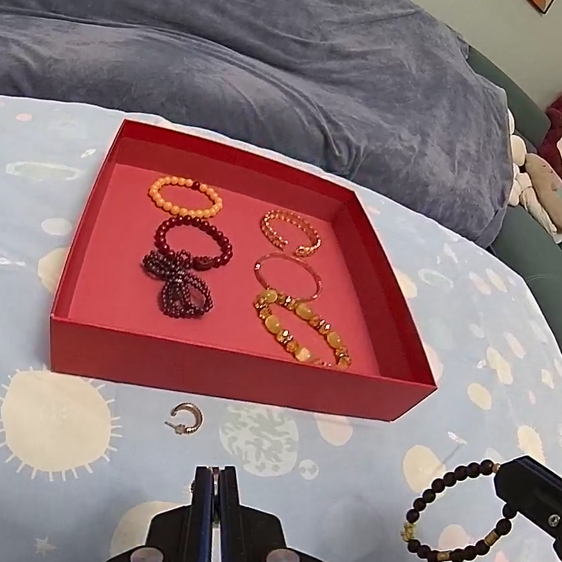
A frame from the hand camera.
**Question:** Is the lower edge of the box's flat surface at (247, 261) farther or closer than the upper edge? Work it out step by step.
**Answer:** Normal (right, down, forward): [0.44, -0.67, -0.60]
Result: Closer

